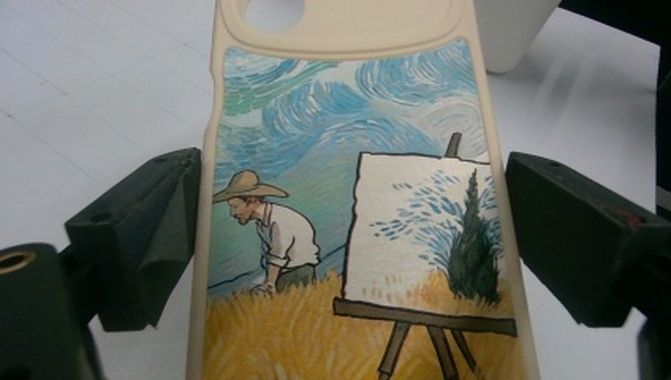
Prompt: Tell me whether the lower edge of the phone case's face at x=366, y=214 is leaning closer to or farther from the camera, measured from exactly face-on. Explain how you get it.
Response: Normal (right, down, forward): (0.00, -0.31, -0.95)
Result: Closer.

